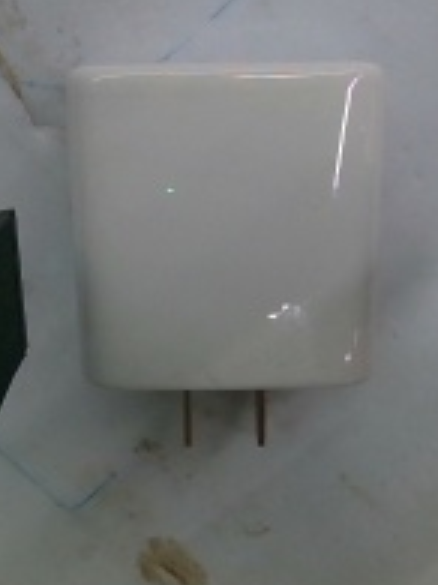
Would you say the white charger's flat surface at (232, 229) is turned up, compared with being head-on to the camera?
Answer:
Nope.
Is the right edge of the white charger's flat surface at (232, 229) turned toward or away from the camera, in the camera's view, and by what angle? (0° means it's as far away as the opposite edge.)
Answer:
2° away.
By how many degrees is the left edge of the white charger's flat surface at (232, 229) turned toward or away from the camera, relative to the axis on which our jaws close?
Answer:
2° away.
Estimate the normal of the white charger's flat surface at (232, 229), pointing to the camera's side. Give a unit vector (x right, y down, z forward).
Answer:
x=0.01, y=0.25, z=-0.97
